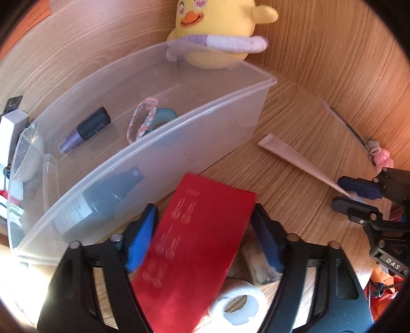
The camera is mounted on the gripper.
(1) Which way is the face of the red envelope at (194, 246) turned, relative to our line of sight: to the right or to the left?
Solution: left
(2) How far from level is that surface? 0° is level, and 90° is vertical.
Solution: 7 deg
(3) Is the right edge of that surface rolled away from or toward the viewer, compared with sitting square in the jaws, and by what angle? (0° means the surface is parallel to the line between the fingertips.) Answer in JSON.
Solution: {"direction": "toward", "degrees": 6}
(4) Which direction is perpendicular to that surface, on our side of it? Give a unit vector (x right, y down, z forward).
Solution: (-0.08, -0.58, -0.81)
